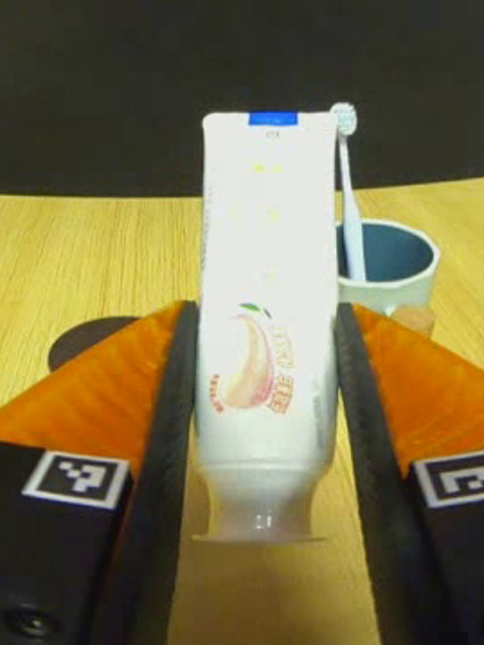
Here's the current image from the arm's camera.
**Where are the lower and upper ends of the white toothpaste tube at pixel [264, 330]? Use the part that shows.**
[257, 542] and [270, 111]

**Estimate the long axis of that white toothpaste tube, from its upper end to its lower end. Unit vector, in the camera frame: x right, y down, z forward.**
(-0.04, 0.98, -0.18)

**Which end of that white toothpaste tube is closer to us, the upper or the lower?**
lower

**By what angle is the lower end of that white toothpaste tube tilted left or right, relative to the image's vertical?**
2° left

